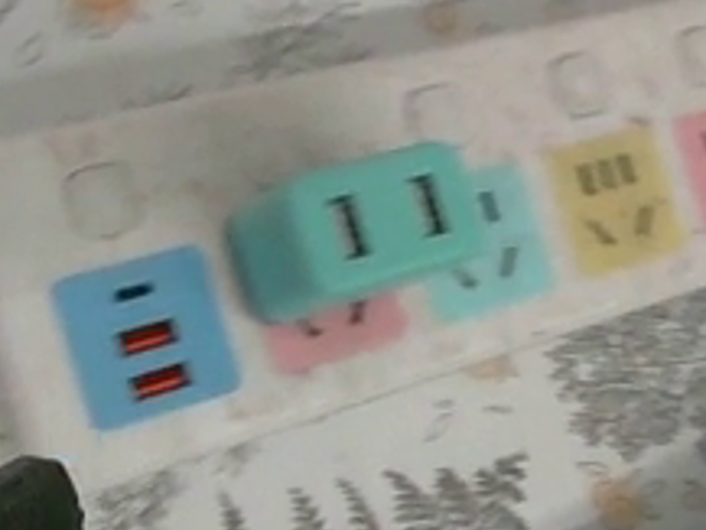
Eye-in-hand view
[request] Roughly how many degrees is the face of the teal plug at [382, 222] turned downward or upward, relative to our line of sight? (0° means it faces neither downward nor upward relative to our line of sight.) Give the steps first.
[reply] Normal (right, down, forward): [0.34, -0.16, -0.93]
Result: 12 degrees up.
